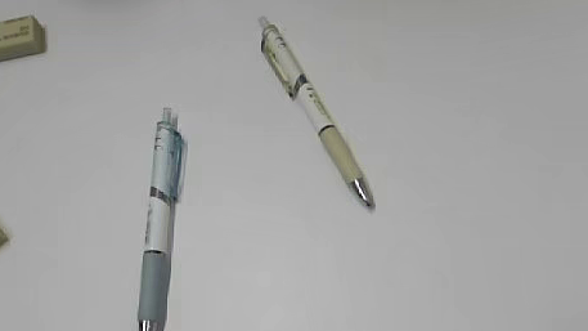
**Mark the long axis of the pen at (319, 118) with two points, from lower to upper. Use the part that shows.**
(373, 208) and (258, 19)

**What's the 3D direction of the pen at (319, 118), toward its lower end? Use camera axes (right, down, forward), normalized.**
[0.42, 0.74, -0.53]

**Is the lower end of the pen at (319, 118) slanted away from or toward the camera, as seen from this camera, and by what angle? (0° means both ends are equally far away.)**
Toward by 35 deg.

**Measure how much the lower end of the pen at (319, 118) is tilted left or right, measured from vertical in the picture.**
Right by 31 deg.

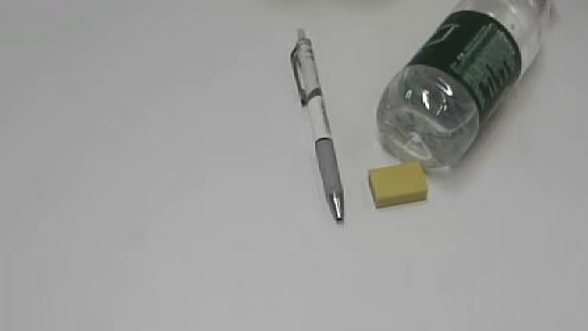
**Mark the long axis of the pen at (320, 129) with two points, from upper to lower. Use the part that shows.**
(295, 30) and (342, 221)

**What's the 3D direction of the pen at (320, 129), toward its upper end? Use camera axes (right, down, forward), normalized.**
[-0.16, -0.78, 0.60]

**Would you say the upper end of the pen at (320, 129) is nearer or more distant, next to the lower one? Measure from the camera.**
More distant.

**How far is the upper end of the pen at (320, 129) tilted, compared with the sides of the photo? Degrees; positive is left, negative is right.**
14

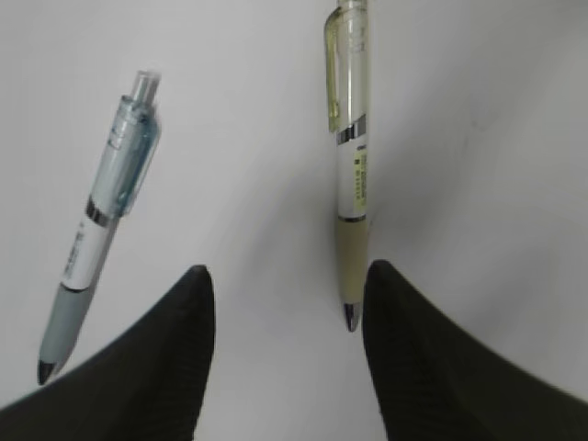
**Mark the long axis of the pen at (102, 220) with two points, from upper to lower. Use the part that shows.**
(153, 72) and (44, 385)

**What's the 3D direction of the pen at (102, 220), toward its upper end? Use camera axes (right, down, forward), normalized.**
[0.40, -0.87, -0.28]

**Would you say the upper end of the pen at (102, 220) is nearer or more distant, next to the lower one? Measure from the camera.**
Nearer.

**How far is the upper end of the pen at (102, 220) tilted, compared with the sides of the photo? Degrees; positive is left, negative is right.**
-19

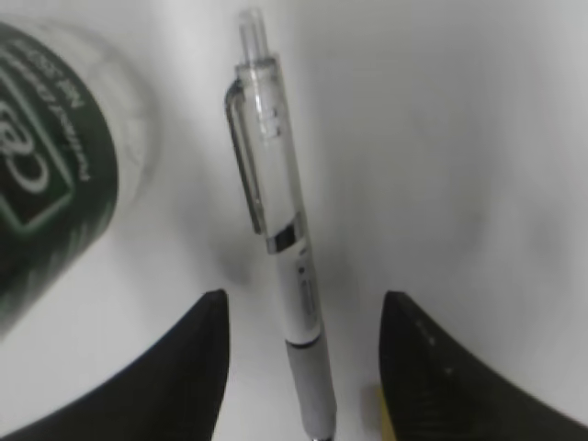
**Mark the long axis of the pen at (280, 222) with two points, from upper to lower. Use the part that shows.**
(237, 11) and (325, 440)

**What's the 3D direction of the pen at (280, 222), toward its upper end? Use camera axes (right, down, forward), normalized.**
[-0.18, -0.91, -0.38]

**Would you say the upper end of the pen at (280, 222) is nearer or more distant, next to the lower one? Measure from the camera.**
Nearer.

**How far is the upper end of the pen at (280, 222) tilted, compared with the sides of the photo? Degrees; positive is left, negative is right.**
12

